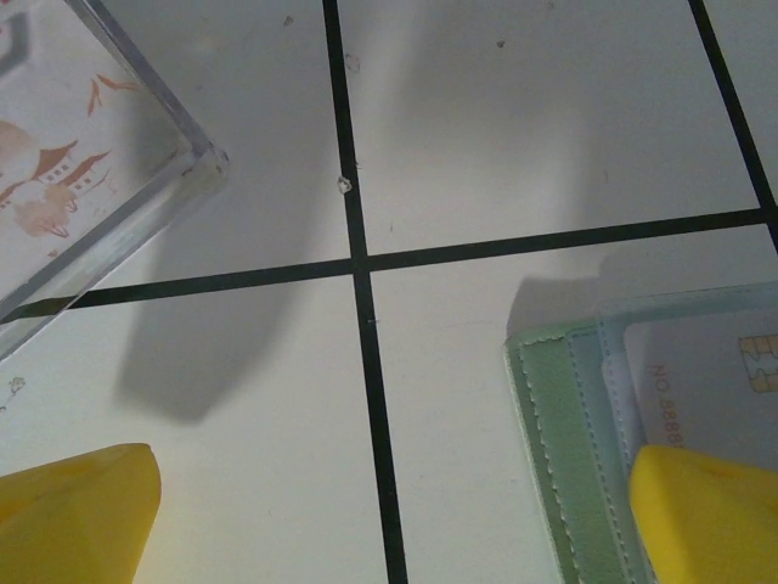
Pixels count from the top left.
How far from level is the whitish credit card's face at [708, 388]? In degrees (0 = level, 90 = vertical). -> 3°
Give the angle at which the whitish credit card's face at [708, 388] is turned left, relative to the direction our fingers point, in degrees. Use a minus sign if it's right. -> 4
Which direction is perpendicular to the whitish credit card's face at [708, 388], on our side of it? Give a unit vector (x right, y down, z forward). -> (-0.05, -0.28, -0.96)
